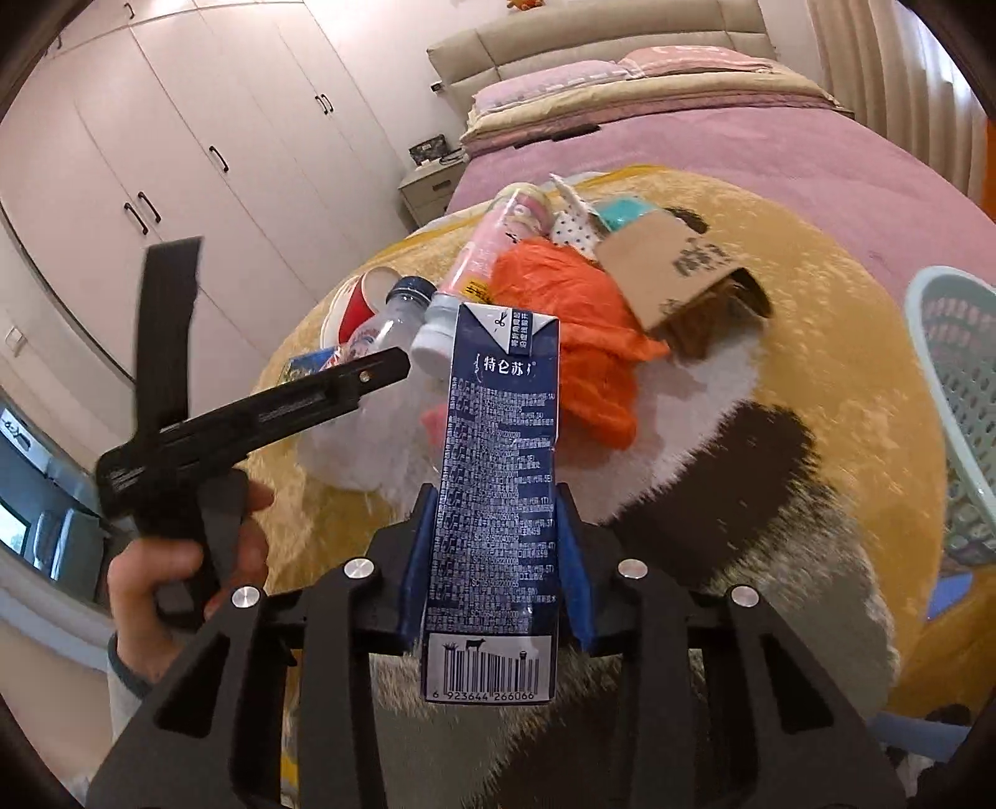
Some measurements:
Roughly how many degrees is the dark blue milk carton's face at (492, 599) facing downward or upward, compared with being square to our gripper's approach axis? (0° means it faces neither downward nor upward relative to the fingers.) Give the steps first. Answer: Normal (right, down, forward): [0.05, -0.47, -0.88]
Fingers: [0.00, -0.25, 0.97]
Result: up by 43 deg
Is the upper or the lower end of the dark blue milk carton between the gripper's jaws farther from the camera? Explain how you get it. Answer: Ends: lower (485, 706); upper (506, 305)
Axis, upper to lower (right, down, forward): [-0.05, 0.91, -0.41]
Result: upper
